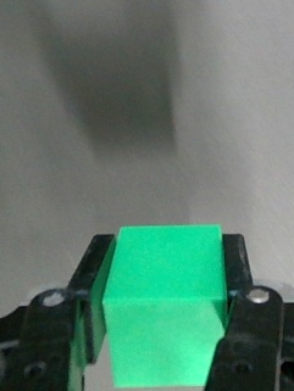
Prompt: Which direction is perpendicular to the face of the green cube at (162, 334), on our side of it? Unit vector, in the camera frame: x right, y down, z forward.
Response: x=-0.07, y=0.51, z=-0.86

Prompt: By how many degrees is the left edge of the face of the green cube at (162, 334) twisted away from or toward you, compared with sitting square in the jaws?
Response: 2° toward

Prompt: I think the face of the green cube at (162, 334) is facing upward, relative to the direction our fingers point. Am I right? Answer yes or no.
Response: No

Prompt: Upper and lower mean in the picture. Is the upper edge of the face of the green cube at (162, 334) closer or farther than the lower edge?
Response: Closer

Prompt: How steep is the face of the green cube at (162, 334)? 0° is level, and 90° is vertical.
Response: 3°

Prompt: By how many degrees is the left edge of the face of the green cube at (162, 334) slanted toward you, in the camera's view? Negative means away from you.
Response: -2

